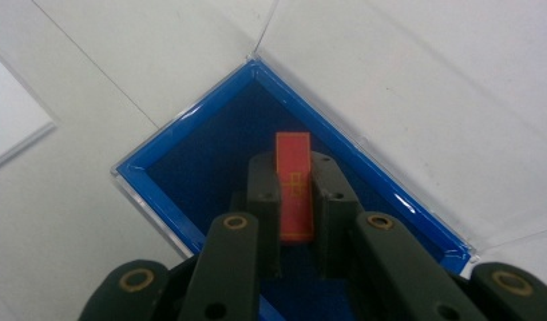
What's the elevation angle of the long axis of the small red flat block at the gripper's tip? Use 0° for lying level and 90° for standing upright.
1 degree

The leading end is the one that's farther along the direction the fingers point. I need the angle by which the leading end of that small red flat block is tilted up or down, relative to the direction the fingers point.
53 degrees up

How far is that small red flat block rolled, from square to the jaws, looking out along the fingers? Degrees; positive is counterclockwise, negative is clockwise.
3

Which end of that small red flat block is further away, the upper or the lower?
upper

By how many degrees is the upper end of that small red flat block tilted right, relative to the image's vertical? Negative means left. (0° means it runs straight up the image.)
-4

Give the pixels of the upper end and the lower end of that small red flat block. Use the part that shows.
[291, 132] and [298, 242]

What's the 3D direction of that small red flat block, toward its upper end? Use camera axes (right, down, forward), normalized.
x=-0.05, y=-0.95, z=0.32

